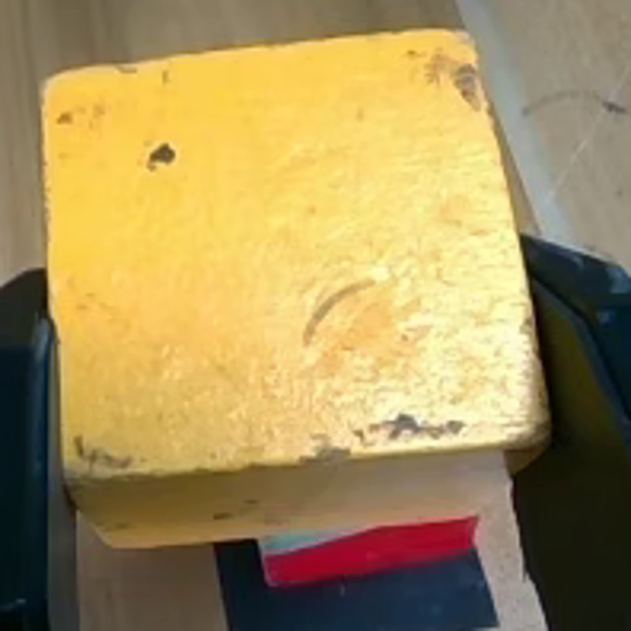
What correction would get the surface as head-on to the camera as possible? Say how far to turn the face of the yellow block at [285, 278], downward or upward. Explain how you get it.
Normal (right, down, forward): [0.04, -0.35, -0.94]
Result: turn it 22° down
